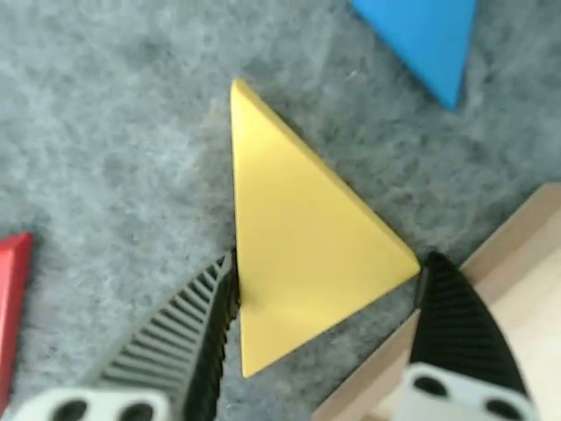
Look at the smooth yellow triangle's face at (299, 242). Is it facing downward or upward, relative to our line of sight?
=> downward
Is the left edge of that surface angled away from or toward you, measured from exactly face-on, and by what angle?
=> 2° toward me
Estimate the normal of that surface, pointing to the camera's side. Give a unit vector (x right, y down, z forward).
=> [-0.01, 0.52, -0.85]
